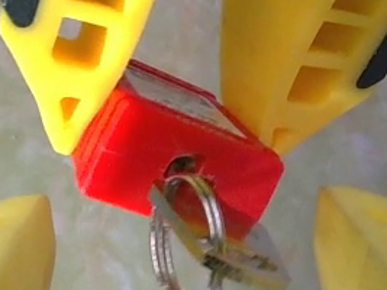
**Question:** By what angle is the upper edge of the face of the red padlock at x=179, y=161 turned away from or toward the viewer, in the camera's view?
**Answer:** 28° toward

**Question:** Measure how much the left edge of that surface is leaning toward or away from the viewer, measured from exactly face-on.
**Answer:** 19° toward

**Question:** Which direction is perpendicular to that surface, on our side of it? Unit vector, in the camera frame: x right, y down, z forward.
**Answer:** x=0.32, y=0.42, z=-0.85

